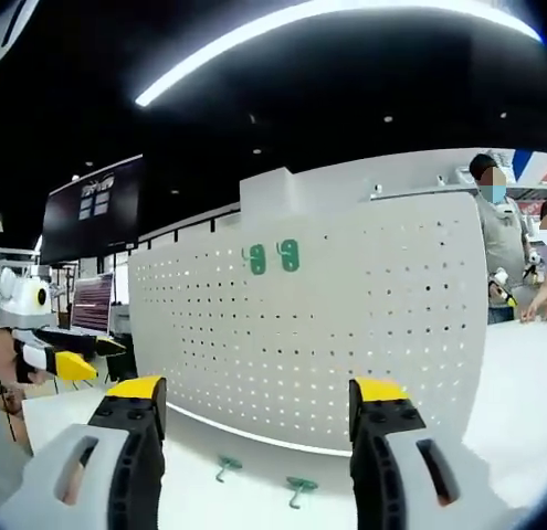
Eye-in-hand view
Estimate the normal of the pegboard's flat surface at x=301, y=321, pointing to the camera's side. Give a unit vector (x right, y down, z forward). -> x=-0.44, y=-0.05, z=-0.90
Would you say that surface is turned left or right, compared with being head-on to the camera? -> left
